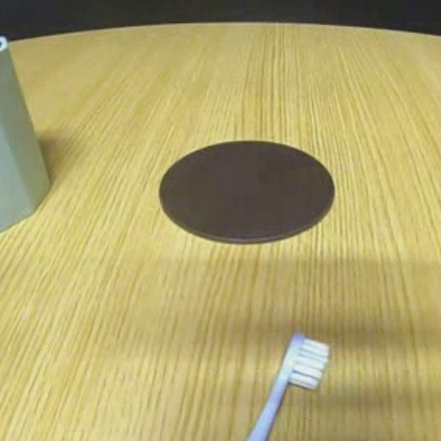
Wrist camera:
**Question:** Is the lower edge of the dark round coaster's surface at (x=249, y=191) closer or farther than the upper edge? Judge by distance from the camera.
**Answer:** closer

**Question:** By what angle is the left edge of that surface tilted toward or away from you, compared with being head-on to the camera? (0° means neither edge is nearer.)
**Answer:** 0°

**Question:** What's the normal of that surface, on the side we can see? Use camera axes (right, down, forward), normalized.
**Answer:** x=-0.04, y=-0.75, z=-0.66

